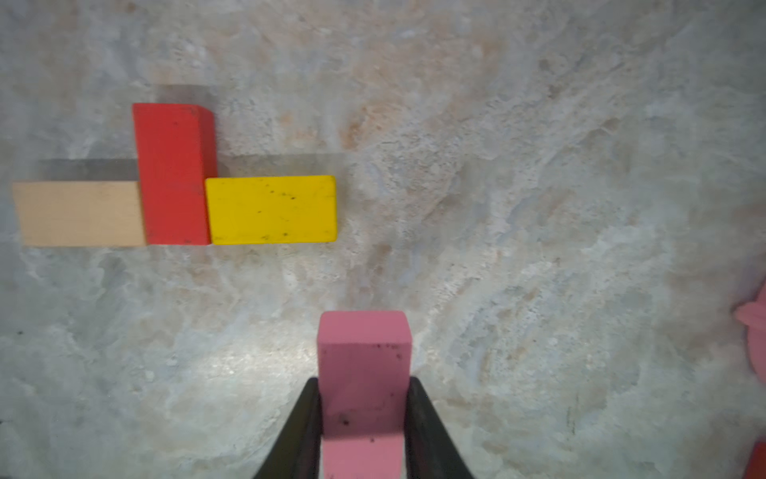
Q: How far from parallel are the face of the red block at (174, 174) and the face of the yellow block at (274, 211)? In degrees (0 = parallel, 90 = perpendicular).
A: 0 degrees.
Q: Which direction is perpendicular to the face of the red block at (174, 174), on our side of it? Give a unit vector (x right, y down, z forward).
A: x=0.09, y=0.17, z=-0.98
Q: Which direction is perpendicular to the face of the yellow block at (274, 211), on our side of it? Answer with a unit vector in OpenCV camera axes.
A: x=0.09, y=0.17, z=-0.98
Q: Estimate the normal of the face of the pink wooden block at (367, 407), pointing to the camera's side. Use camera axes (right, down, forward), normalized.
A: x=0.09, y=0.24, z=-0.97
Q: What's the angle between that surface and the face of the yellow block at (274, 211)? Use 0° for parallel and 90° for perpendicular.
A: 4 degrees.
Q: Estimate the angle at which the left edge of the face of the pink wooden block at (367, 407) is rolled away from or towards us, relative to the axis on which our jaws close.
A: Towards us by 2 degrees.
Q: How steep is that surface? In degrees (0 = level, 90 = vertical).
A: 4 degrees.
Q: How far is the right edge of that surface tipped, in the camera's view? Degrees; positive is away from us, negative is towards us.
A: 3
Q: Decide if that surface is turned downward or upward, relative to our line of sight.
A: Downward.
